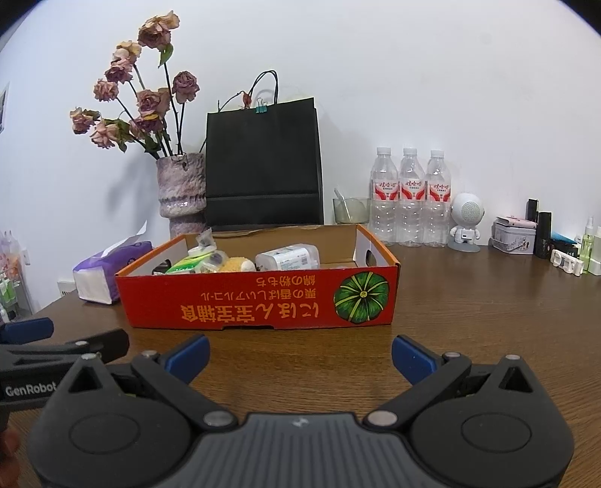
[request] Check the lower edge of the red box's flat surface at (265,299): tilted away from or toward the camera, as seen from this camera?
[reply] Away.
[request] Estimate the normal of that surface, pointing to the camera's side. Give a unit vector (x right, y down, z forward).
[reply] x=-0.01, y=0.29, z=-0.96
